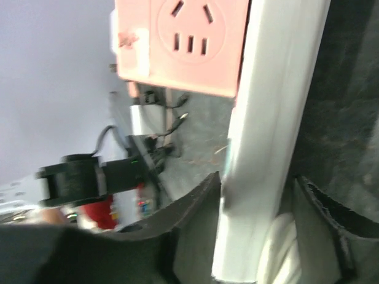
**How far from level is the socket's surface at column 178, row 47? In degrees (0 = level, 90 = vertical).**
60°

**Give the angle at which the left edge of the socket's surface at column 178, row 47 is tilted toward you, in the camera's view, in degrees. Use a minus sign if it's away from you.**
-8

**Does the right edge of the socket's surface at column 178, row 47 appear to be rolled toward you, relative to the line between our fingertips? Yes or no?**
No

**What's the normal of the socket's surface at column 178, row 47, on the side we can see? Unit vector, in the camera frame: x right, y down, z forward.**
[-0.10, 0.30, -0.95]

